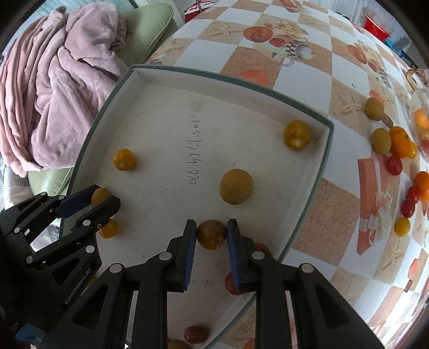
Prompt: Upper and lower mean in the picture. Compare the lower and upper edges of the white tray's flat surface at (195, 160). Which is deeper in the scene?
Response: the upper edge

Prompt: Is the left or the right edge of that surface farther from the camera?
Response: the left edge

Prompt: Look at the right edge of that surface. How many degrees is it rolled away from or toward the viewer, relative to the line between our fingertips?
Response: 11° toward the viewer

